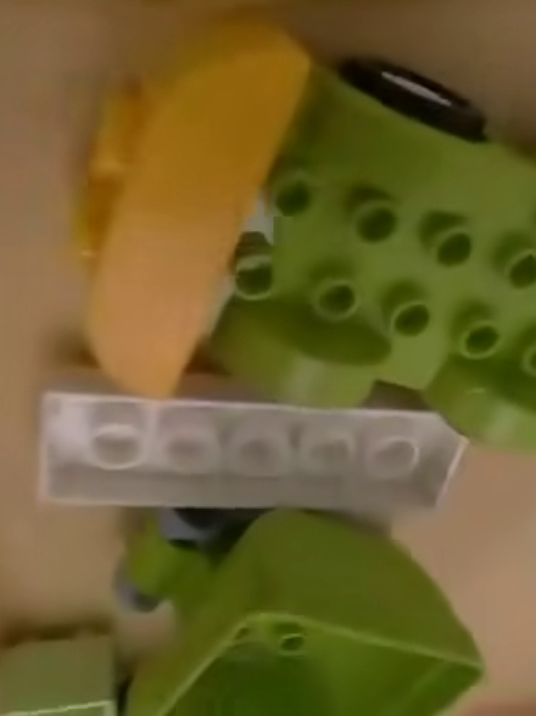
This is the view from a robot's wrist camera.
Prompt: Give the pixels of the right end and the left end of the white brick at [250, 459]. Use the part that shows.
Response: [465, 470] and [36, 446]

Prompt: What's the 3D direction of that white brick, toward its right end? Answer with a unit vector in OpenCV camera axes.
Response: [0.96, 0.09, 0.28]

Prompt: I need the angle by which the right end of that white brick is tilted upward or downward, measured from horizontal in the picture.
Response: downward by 3 deg

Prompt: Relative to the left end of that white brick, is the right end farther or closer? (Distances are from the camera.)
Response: farther

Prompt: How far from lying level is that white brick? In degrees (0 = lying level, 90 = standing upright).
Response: 1 deg

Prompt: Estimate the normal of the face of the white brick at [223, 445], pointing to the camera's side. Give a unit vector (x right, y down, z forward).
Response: [0.20, 0.47, -0.86]

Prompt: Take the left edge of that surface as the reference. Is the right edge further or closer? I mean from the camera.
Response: further

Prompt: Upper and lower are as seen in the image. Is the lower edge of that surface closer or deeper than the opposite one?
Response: deeper

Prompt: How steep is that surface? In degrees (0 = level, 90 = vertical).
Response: 8 deg

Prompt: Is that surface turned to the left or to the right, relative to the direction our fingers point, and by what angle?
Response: to the right by 10 deg

